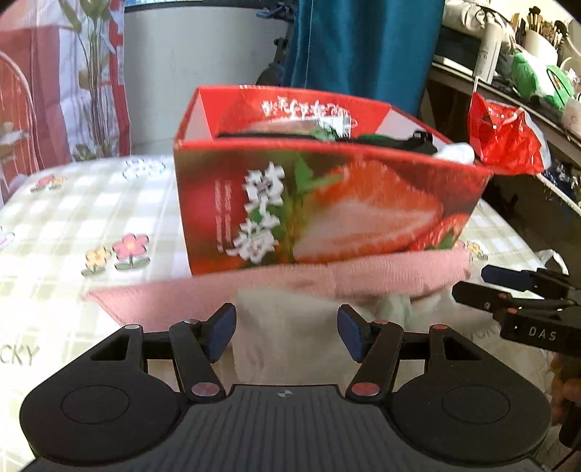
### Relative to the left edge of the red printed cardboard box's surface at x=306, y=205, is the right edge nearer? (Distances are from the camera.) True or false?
false

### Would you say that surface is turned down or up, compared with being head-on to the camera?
down

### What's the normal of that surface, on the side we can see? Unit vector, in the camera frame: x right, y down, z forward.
(0.22, 0.65, -0.73)

